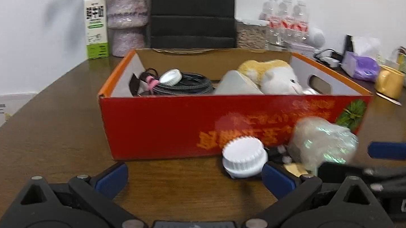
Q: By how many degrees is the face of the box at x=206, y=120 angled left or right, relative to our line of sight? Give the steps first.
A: Normal (right, down, forward): x=0.16, y=0.52, z=-0.84
Result: Right by 12 degrees
